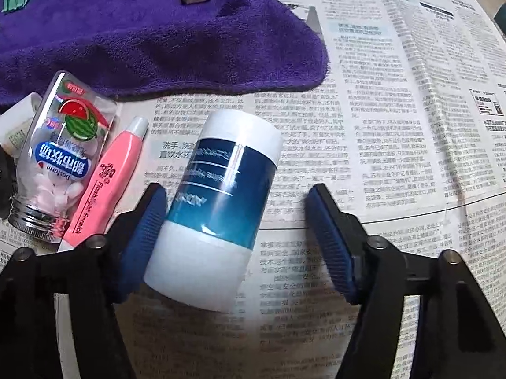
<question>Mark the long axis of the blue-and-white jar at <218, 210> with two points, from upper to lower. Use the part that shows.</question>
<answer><250, 113> and <185, 304></answer>
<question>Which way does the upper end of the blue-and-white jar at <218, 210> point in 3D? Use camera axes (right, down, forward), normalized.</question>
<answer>[0.28, -0.94, 0.21]</answer>
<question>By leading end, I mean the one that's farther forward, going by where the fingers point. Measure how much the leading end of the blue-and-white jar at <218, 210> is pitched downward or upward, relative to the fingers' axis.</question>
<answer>49° upward.</answer>
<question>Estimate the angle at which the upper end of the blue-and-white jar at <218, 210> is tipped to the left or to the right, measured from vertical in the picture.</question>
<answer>19° to the right.</answer>
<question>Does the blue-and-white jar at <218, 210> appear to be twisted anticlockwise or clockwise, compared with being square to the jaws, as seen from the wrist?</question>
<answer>Clockwise.</answer>
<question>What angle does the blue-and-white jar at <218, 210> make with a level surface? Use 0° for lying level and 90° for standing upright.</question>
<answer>2°.</answer>
